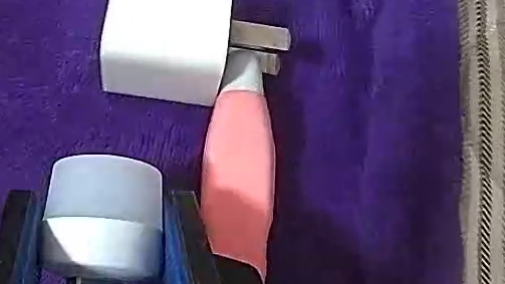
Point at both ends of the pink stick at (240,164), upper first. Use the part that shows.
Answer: (241,52) and (235,276)
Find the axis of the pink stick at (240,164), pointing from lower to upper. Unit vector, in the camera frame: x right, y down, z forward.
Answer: x=0.01, y=-0.94, z=0.33
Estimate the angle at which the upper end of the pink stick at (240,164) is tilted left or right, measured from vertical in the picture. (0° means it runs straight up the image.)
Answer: right by 2°
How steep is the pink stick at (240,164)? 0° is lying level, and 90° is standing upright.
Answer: 2°
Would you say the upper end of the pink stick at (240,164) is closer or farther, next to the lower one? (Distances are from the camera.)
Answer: farther
